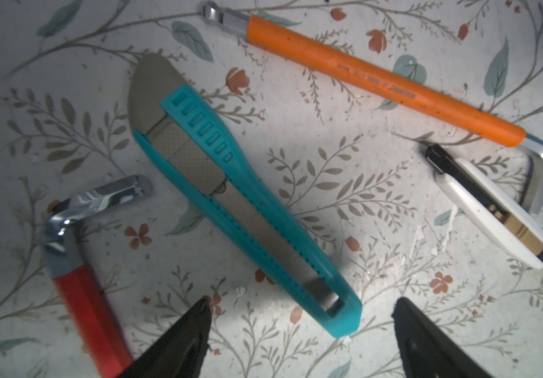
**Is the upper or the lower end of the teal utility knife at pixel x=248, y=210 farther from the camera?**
The lower end

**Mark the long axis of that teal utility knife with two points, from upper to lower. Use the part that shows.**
x=122, y=70 and x=356, y=329

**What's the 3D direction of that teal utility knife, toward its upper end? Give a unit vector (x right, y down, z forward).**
(-0.67, -0.74, -0.12)

